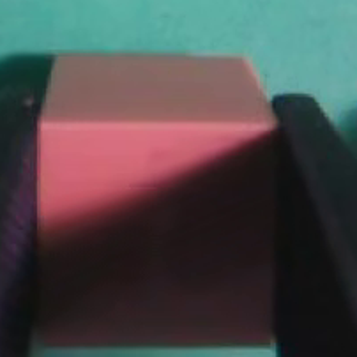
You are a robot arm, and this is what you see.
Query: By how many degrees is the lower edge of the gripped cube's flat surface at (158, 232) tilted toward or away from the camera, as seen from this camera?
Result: away by 23 deg
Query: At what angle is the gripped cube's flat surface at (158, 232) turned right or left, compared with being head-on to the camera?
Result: right by 5 deg
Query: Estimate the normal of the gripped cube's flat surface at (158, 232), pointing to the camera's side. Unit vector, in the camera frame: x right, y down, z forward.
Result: (0.10, 0.34, -0.94)
